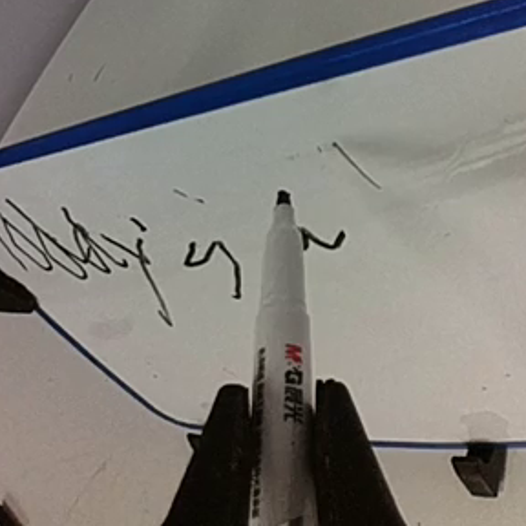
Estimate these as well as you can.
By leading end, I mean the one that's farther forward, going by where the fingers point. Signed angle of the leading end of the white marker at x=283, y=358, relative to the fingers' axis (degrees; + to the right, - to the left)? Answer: 0
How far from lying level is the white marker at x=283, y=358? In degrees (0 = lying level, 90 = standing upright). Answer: 19°
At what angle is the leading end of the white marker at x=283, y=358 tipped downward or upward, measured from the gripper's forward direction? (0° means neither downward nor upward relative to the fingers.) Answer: downward by 2°
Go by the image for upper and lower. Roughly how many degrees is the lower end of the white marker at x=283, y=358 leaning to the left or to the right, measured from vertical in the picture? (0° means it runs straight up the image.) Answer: to the left by 1°
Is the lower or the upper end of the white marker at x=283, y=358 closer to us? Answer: the lower end
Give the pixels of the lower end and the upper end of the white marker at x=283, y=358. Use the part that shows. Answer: x=281, y=525 and x=284, y=192
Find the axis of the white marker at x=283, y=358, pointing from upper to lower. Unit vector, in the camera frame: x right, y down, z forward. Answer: (-0.03, 0.64, -0.77)
